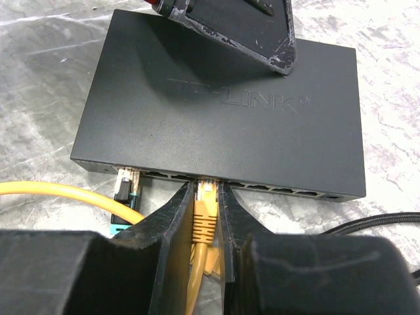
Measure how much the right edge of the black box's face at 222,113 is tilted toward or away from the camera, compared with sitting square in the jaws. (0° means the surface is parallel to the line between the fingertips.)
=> 6 degrees away.
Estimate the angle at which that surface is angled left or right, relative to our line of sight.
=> 8 degrees right.
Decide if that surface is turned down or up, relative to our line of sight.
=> Up.
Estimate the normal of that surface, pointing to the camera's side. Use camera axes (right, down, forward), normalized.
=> x=0.07, y=-0.26, z=-0.96
